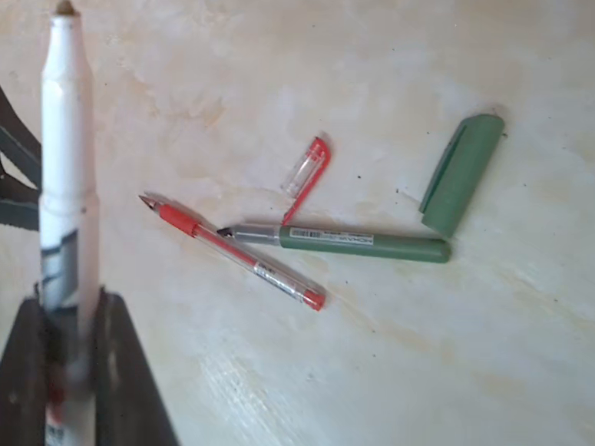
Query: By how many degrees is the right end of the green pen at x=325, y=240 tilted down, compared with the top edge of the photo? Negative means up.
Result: 6
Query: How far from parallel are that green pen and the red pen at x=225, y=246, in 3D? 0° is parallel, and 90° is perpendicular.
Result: 21°.
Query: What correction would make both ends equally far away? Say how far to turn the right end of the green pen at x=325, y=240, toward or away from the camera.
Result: Turn it away from the camera by 21°.
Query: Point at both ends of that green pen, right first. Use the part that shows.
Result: x=450, y=252 and x=219, y=230
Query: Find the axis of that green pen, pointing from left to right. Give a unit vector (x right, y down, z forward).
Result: (0.92, 0.01, -0.39)
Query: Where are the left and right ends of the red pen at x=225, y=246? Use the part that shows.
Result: x=140, y=194 and x=323, y=306
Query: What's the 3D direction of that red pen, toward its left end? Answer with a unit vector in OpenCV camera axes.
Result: (-0.84, -0.37, 0.40)
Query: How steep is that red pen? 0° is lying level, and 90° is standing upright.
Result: 1°.
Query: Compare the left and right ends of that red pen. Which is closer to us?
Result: Right.
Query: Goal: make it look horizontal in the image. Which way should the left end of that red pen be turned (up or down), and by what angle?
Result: Turn it down by 32°.
